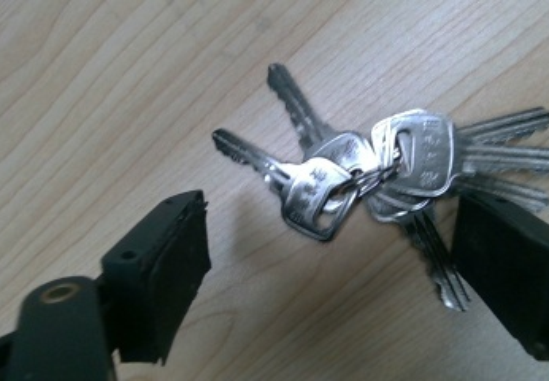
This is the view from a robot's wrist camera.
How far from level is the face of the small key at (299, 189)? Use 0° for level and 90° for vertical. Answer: 5°
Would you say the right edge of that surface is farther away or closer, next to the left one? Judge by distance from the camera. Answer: closer
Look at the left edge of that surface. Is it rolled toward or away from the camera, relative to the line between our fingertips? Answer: away
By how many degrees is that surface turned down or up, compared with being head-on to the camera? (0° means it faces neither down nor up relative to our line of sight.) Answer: 0°
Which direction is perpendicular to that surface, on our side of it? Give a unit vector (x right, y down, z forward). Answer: (-0.31, -0.01, -0.95)
